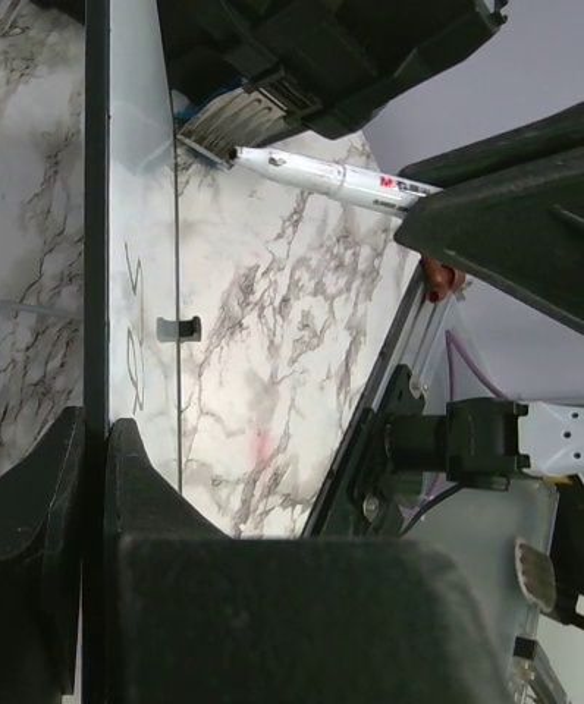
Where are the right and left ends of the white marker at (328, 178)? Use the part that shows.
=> (432, 207) and (231, 152)
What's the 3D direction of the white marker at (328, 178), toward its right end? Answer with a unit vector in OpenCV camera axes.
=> x=0.90, y=0.22, z=0.37
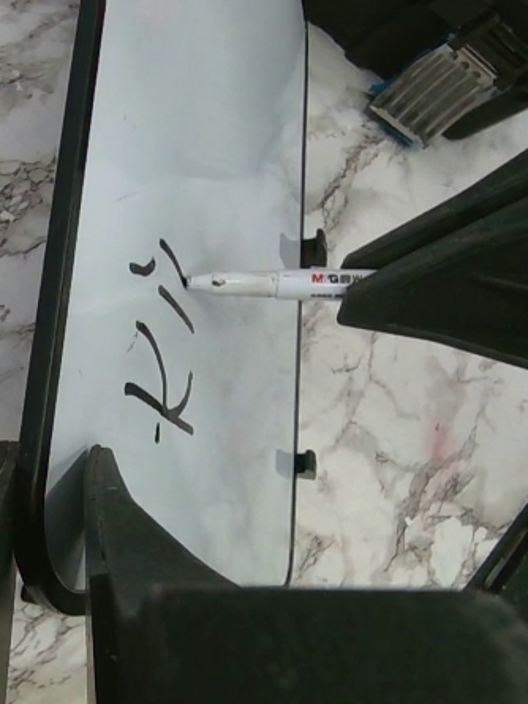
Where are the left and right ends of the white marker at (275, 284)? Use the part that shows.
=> (185, 284) and (373, 284)
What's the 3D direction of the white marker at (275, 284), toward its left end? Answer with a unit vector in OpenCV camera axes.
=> x=-0.98, y=-0.06, z=0.20
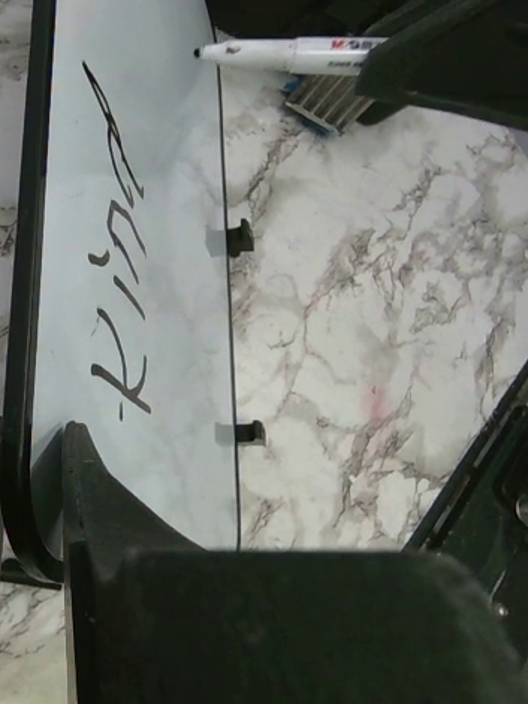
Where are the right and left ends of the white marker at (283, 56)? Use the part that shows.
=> (378, 59) and (195, 53)
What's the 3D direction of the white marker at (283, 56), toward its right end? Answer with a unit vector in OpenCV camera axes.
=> x=0.98, y=0.16, z=0.09
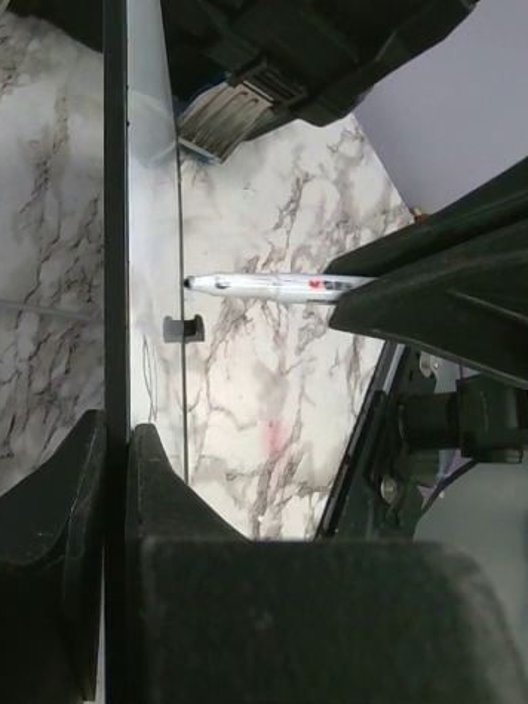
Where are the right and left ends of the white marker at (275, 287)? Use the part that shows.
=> (372, 290) and (184, 284)
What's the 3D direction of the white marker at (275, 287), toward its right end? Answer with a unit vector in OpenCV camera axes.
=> x=0.95, y=0.02, z=0.30
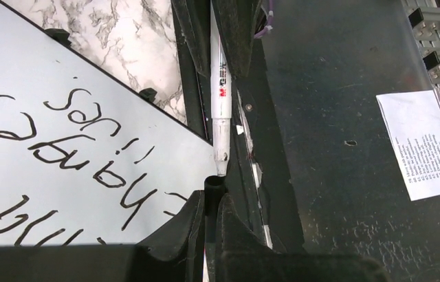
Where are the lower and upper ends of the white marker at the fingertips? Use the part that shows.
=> (224, 176) and (215, 3)
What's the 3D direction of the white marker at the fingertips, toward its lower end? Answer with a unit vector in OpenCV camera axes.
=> x=0.06, y=0.98, z=0.21
